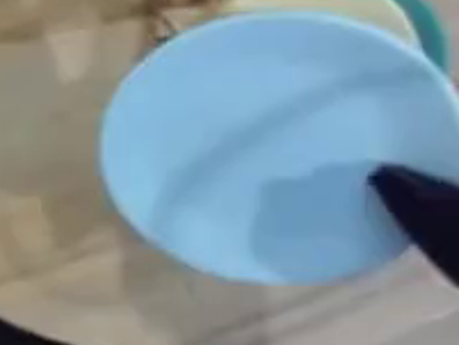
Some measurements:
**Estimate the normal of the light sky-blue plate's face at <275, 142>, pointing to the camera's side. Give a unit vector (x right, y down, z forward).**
(-0.16, 0.49, -0.85)

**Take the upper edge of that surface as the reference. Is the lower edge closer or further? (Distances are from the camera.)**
further

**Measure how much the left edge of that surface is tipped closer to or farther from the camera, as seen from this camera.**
farther from the camera by 8 degrees

